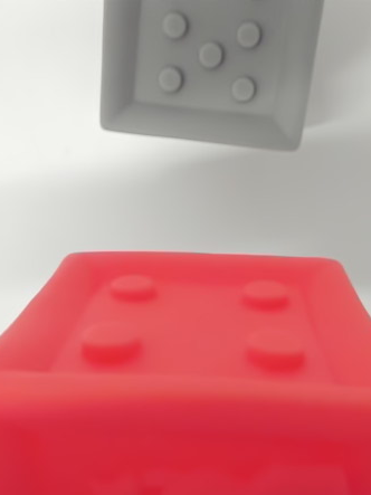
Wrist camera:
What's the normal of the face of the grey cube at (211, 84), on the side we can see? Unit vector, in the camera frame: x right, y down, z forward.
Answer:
[-0.02, 0.30, -0.95]
